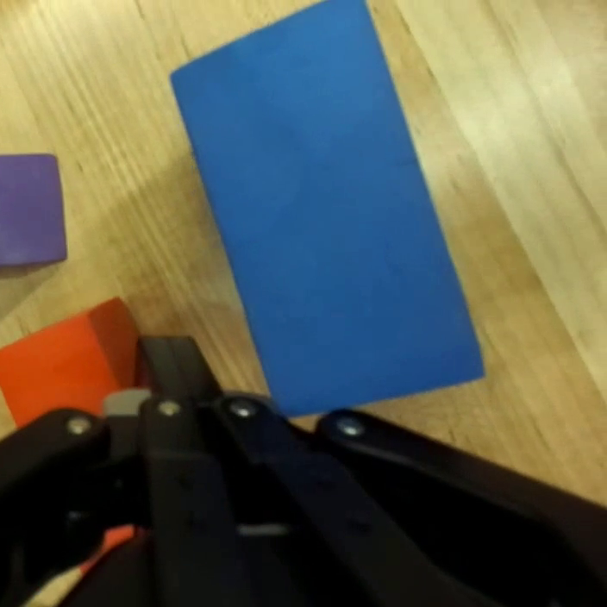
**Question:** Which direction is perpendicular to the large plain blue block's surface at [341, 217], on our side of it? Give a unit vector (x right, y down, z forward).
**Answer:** [-0.03, 0.15, -0.99]

